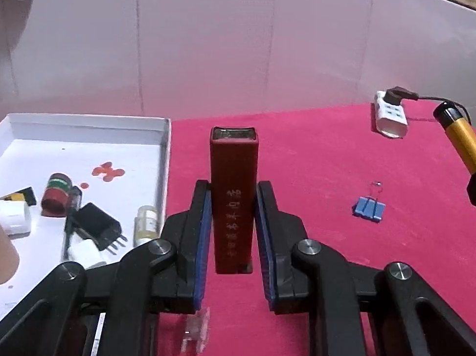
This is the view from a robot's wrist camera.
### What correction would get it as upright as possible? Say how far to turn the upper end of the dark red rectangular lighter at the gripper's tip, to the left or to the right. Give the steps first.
Ends: upper (233,127); lower (232,274)
Axis, lower to upper (right, down, forward): x=0.01, y=-0.84, z=-0.55
Up: x=0.08, y=-0.75, z=-0.66
Result: turn it right by 4°

